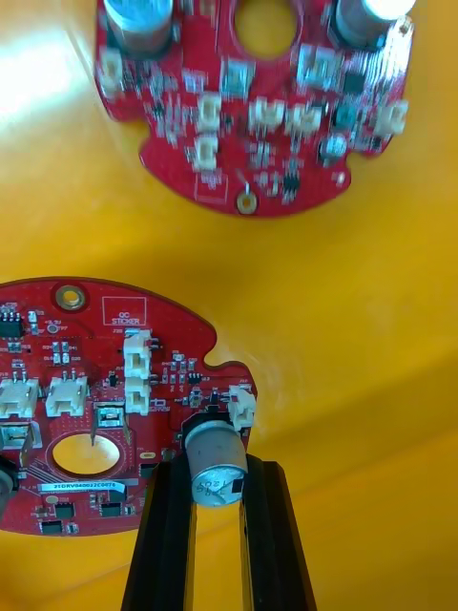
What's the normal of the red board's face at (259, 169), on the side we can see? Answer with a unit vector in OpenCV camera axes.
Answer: (0.18, 0.24, -0.95)
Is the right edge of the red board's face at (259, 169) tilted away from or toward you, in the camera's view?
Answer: Away
